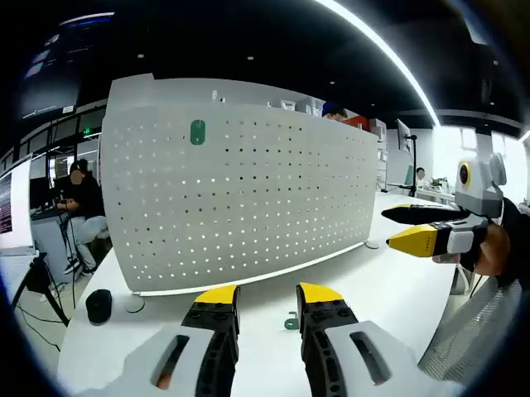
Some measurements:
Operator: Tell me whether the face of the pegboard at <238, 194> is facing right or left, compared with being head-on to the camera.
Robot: Right
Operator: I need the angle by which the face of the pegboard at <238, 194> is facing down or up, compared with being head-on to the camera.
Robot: 9 degrees down
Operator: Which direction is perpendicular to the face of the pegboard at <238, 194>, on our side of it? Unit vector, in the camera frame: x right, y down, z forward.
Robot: x=0.40, y=0.18, z=-0.90
